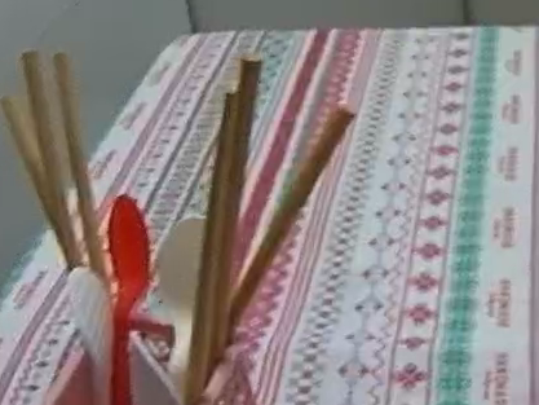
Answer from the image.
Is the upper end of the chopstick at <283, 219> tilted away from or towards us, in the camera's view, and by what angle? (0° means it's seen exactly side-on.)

24° towards

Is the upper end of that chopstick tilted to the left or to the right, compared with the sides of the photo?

right

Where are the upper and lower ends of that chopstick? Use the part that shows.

<346, 107> and <223, 333>

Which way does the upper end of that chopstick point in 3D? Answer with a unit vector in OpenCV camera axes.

(0.44, -0.81, -0.39)

